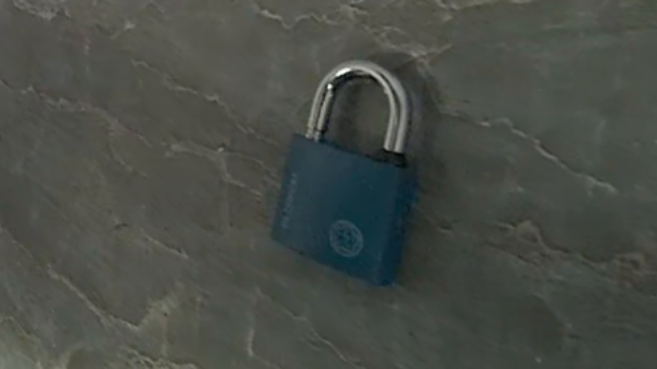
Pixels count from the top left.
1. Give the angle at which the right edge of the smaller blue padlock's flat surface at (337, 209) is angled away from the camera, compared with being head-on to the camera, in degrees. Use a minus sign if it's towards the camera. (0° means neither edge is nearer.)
-31
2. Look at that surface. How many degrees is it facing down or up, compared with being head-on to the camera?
3 deg up.
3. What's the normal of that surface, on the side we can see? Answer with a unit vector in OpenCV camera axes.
[-0.52, -0.07, -0.85]
